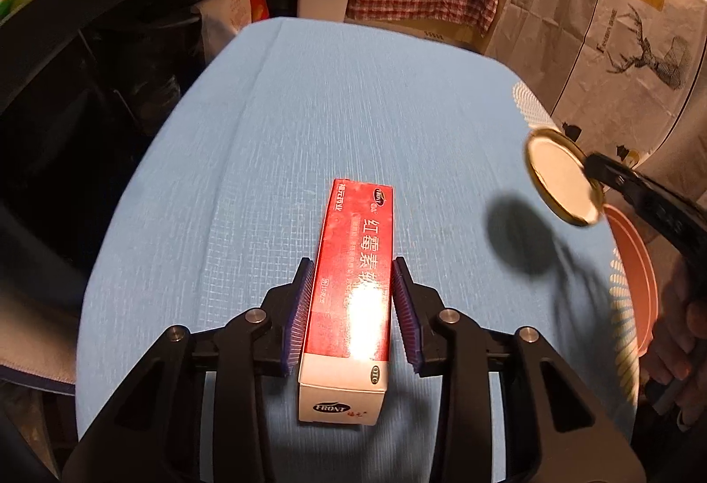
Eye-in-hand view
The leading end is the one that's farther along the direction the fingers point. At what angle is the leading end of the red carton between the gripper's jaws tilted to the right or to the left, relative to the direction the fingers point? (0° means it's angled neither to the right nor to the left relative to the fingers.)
Right by 6°.

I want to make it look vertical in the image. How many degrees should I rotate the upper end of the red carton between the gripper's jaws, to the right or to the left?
Turn it left by 6°.

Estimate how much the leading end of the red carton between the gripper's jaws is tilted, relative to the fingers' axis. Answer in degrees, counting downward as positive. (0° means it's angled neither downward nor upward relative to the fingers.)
-33

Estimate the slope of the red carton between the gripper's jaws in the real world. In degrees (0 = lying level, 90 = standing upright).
6°.

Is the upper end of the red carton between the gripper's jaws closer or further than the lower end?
Further.

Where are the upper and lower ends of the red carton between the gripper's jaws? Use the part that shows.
x=362, y=181 and x=338, y=426

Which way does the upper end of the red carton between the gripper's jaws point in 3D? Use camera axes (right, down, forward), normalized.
[0.09, -0.84, 0.54]

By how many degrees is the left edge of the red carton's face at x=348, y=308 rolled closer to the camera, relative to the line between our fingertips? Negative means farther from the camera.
5

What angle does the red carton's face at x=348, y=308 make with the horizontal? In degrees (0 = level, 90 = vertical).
8°.

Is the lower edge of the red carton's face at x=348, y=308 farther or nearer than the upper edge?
Nearer.

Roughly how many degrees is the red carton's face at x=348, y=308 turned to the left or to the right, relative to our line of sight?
Right by 5°.

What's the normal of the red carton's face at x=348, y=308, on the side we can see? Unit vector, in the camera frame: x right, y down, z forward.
[0.10, -0.53, -0.84]

